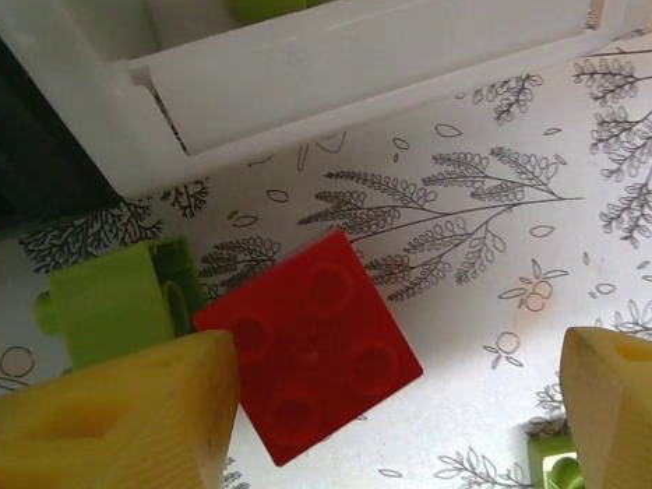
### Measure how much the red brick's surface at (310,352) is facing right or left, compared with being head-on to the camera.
Left by 2°.

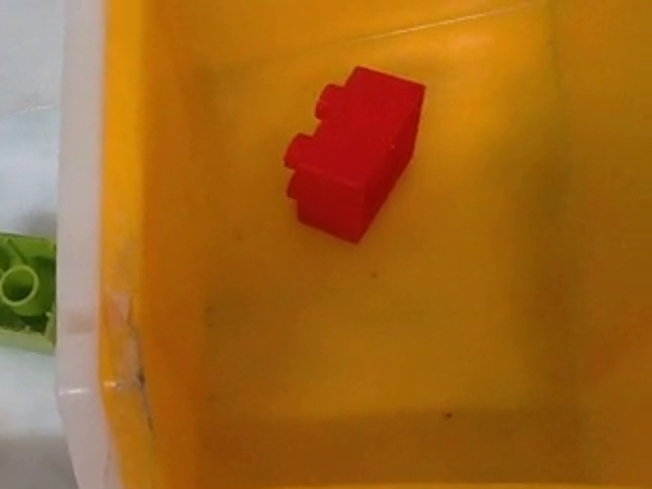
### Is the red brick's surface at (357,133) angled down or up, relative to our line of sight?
Up.

